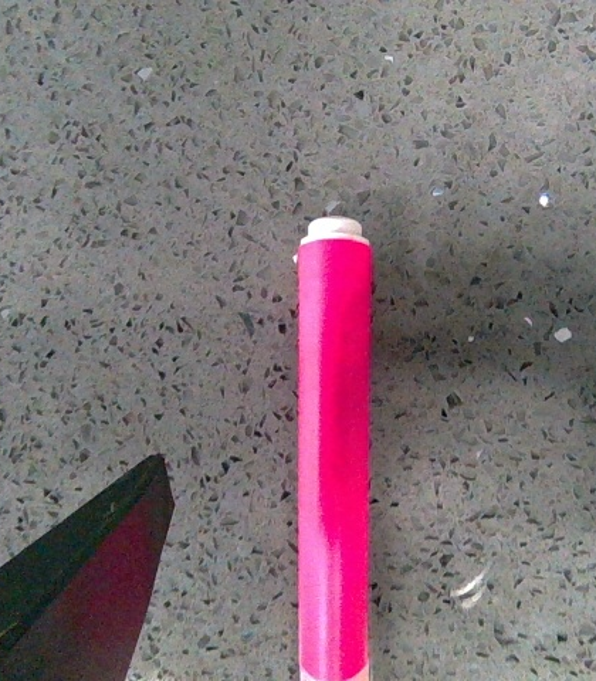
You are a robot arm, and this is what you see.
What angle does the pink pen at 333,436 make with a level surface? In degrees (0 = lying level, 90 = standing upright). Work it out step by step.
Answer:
Ends: upper 334,217; lower 332,680
Axis, lower to upper (right, down, forward): x=0.01, y=-1.00, z=0.04
Up: x=-0.20, y=-0.04, z=-0.98
Result: 0 degrees.
